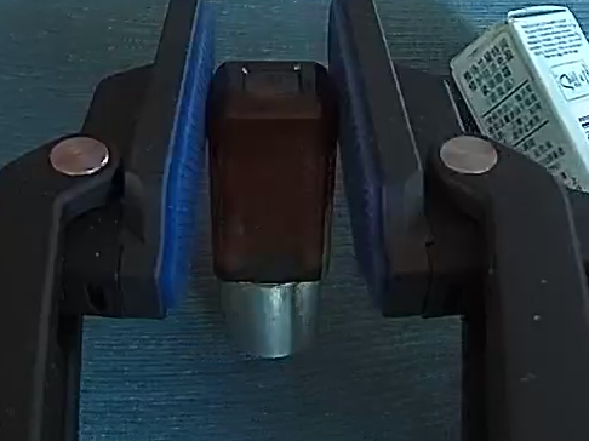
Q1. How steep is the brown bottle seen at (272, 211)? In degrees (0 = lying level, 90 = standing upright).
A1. 41 deg

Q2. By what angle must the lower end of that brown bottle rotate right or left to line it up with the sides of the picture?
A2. turn it left by 1 deg

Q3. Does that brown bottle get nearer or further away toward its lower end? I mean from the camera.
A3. further away

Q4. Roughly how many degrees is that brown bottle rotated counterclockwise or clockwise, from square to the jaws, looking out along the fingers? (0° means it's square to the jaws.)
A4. counterclockwise by 1 deg

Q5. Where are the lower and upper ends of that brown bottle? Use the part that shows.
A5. (274, 359) and (270, 61)

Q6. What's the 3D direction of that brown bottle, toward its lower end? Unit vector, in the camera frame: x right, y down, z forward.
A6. x=0.00, y=0.84, z=0.54

